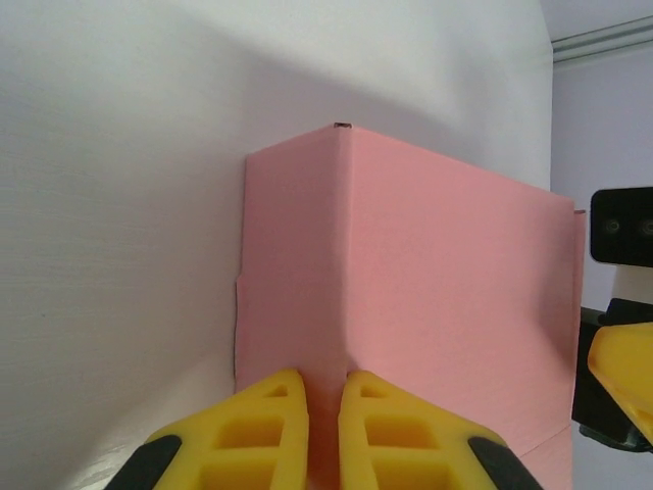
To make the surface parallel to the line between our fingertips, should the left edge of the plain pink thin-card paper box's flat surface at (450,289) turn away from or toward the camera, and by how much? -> turn it away from the camera by 43 degrees
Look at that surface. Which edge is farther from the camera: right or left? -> right
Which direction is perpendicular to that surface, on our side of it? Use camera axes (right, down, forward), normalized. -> x=0.68, y=0.00, z=-0.73
